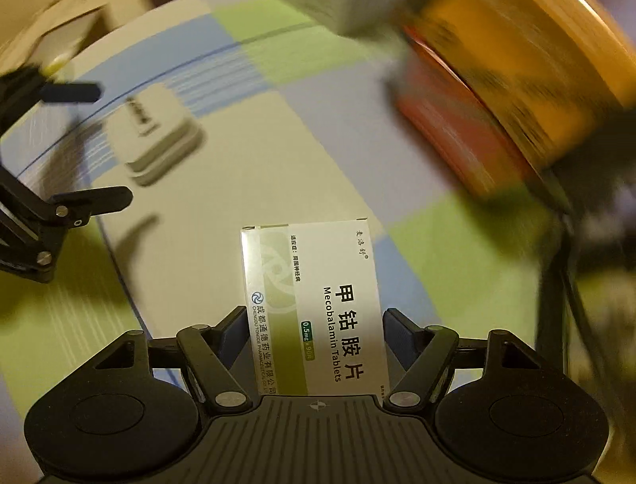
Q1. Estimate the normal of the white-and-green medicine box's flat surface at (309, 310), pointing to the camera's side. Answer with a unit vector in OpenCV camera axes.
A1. x=0.05, y=-0.39, z=-0.92

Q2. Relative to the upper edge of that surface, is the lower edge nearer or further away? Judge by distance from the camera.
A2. nearer

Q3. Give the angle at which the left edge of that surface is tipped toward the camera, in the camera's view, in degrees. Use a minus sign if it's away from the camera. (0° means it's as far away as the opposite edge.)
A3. 1

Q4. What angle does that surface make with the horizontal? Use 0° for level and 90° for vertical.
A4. 11°

